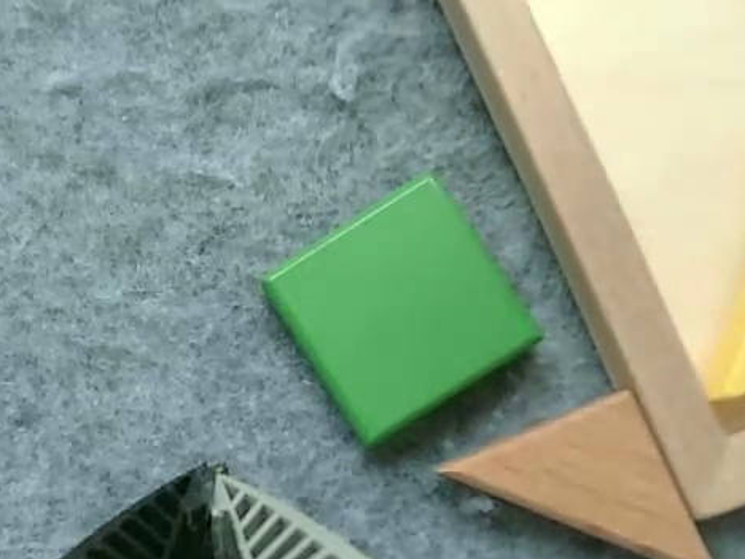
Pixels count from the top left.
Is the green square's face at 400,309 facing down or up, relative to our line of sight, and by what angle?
10 degrees up
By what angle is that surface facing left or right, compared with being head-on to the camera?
7 degrees right
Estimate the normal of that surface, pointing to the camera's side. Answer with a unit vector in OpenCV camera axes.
(0.09, -0.22, -0.97)
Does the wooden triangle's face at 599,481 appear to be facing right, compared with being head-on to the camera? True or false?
true
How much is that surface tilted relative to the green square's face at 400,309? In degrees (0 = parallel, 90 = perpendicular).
2 degrees
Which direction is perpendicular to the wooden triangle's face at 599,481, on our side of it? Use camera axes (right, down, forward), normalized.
(0.11, -0.22, -0.97)
